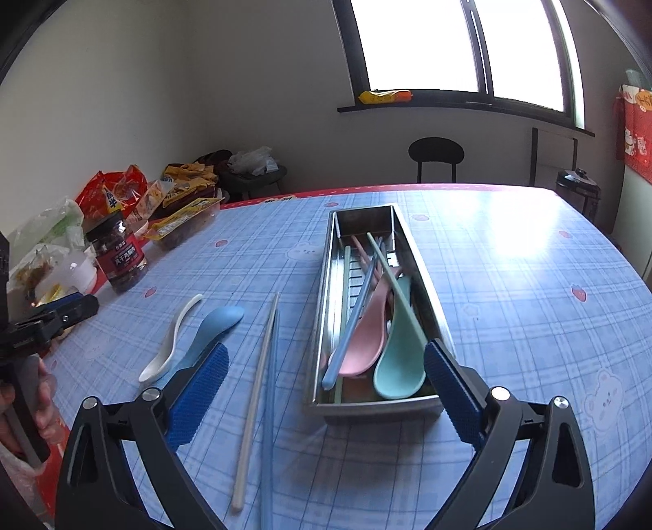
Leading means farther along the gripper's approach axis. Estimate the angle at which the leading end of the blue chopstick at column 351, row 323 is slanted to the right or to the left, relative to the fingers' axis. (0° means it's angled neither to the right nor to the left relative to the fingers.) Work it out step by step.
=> Ends: upper column 376, row 255; lower column 324, row 390
Axis, lower to upper (right, down, forward): [0.33, -0.48, 0.81]
Fingers: [-0.01, -0.23, 0.97]
Result: 20 degrees right.
